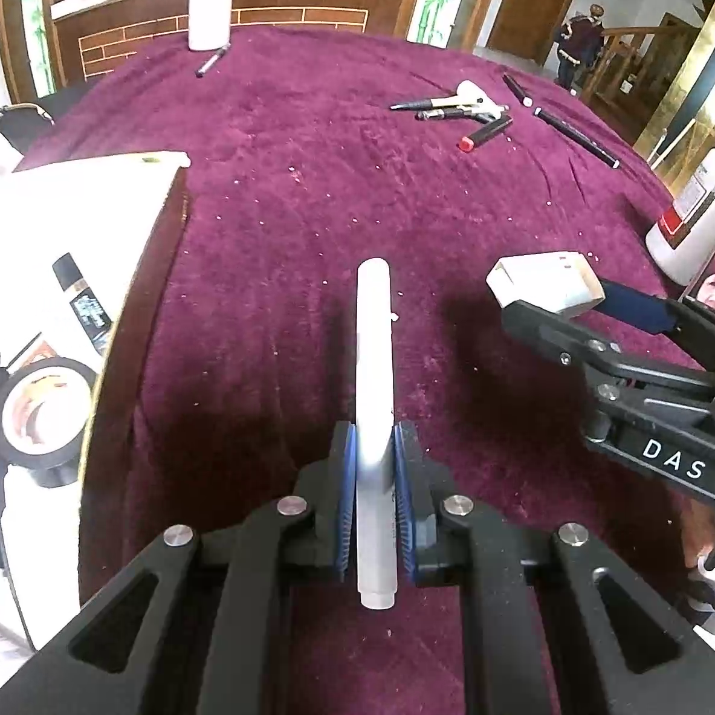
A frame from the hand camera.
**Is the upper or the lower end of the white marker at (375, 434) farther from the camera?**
Upper

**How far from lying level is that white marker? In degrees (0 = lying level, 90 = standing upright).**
7°

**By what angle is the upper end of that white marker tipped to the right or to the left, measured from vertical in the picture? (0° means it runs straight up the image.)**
0°

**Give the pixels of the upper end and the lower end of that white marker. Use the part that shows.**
(374, 257) and (375, 609)

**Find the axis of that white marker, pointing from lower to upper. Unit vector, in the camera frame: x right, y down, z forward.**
[0.01, -0.93, 0.36]

